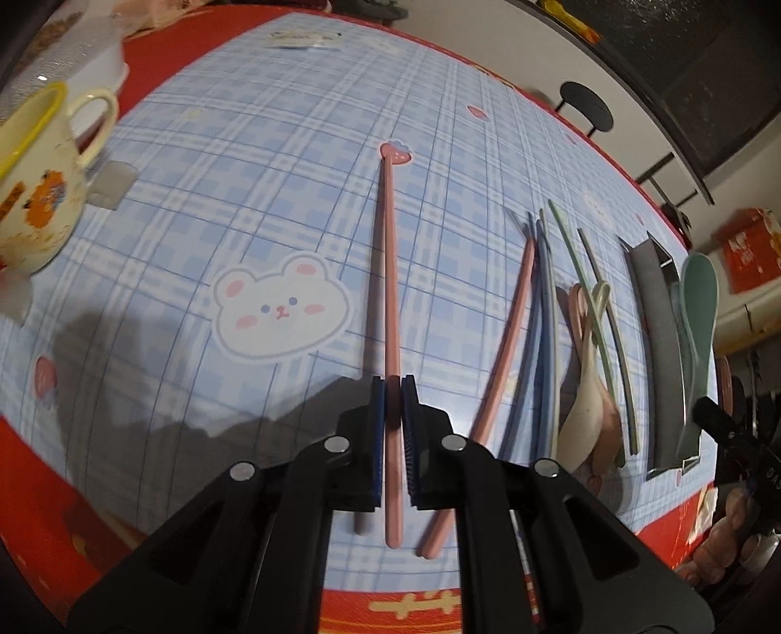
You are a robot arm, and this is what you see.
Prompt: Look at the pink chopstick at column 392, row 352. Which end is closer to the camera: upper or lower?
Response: Lower.

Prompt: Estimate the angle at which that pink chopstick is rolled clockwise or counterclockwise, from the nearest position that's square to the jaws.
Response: 1° counterclockwise.

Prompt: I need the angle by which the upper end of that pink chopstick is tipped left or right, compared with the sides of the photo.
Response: 1° left.

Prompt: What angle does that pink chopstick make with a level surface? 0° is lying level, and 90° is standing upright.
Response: 6°.

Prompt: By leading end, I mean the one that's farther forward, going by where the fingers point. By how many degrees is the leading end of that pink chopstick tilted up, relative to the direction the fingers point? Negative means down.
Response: 48

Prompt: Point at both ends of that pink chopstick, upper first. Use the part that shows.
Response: column 388, row 154 and column 395, row 547

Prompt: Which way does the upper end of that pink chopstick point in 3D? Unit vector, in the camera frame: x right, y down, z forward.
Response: [-0.02, -0.90, 0.43]

